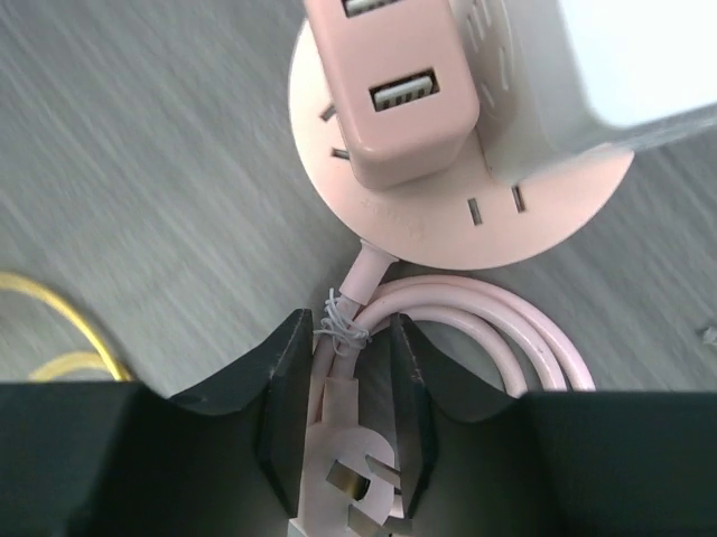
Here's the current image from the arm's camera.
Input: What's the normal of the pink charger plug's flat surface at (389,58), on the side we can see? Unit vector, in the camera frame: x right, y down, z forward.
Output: (-0.06, 0.12, -0.99)
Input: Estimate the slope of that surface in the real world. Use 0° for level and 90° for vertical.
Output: 3°
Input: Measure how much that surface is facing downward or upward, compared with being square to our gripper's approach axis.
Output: up by 43°
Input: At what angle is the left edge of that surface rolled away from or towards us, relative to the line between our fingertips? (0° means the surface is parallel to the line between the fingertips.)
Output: away by 3°
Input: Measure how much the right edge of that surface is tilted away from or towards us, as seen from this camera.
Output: 0°
